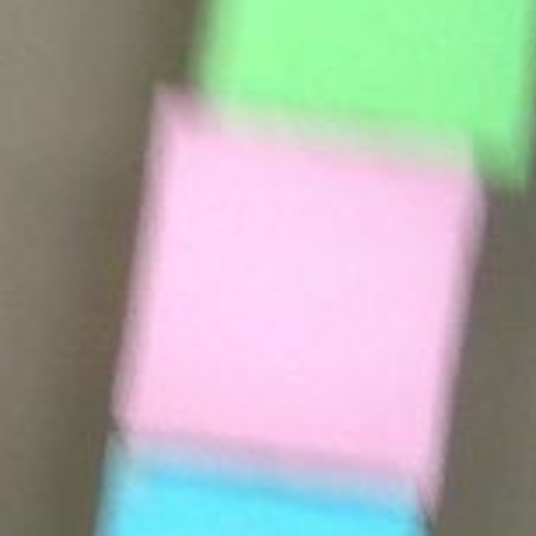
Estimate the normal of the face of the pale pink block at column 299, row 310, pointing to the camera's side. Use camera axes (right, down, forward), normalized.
x=0.03, y=0.12, z=-0.99
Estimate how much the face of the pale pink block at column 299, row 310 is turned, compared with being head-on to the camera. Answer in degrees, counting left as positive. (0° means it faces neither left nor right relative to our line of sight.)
-3
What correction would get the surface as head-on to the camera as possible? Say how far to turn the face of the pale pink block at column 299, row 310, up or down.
Turn it up by 9 degrees
